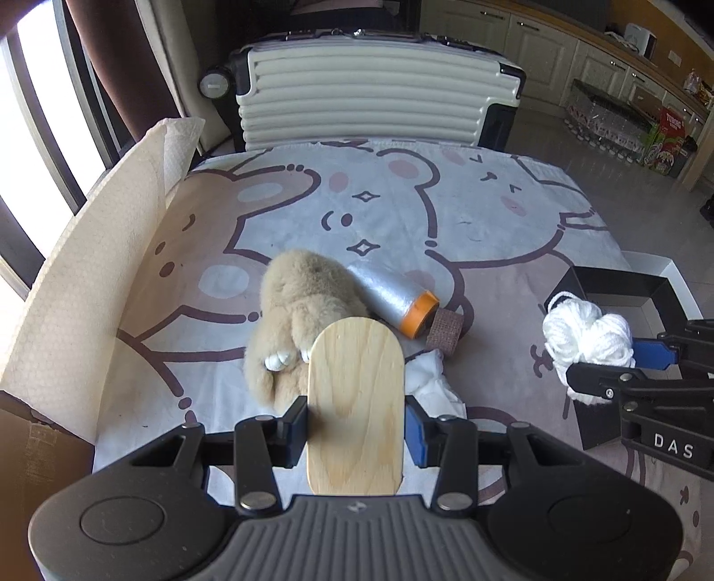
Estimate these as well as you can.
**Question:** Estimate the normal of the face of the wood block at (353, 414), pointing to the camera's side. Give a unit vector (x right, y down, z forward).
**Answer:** [-0.02, -0.27, -0.96]

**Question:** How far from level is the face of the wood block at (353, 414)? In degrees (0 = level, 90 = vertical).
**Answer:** 21°

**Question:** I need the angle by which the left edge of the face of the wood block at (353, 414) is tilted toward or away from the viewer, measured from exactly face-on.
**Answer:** 2° away from the viewer

